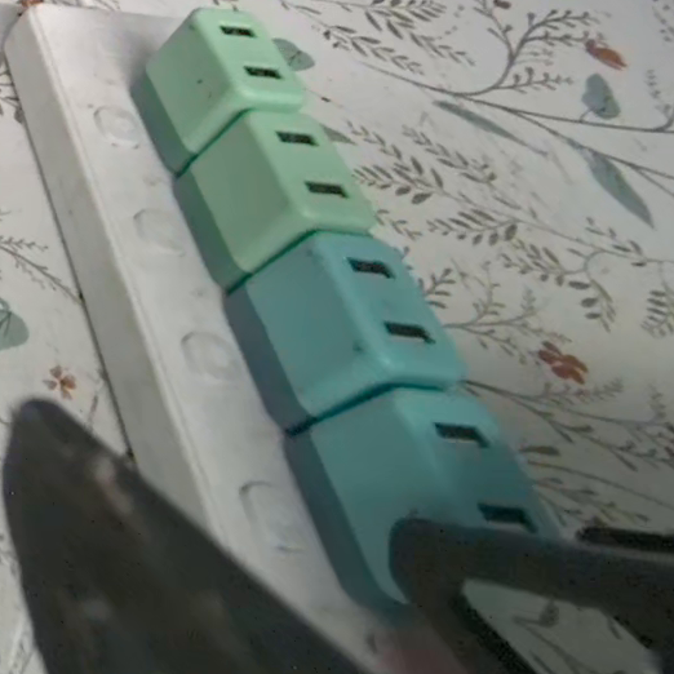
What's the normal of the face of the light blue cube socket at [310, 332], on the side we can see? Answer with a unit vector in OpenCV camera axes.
[-0.74, -0.04, -0.67]

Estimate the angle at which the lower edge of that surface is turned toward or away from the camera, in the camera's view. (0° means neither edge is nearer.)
toward the camera by 4°

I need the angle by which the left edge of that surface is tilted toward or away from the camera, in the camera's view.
away from the camera by 49°

